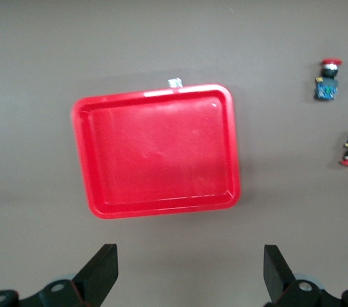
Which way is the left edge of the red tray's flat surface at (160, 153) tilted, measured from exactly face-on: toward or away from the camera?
away from the camera
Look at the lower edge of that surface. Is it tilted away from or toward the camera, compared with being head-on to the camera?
away from the camera
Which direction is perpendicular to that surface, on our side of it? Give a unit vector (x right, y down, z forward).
(-0.14, 0.15, -0.98)
